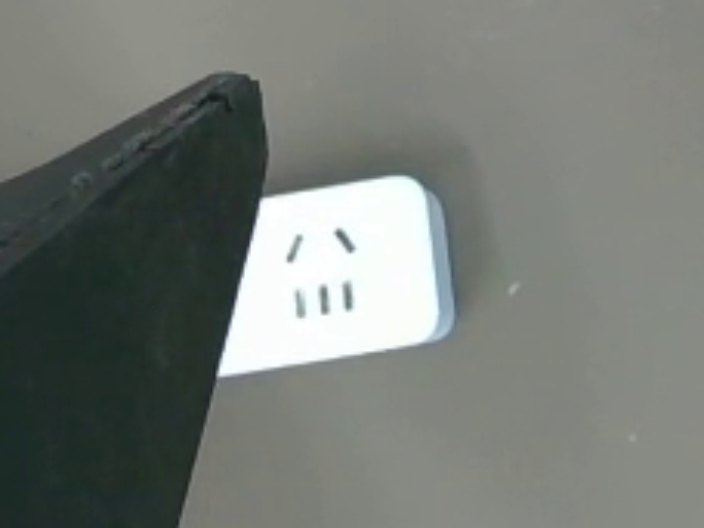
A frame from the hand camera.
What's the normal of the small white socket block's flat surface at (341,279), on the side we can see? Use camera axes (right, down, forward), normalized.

[-0.28, -0.04, -0.96]

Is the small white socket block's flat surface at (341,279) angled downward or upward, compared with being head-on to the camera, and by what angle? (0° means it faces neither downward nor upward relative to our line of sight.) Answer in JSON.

{"direction": "up", "degrees": 2}

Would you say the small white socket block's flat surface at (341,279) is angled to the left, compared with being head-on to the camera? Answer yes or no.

Yes.

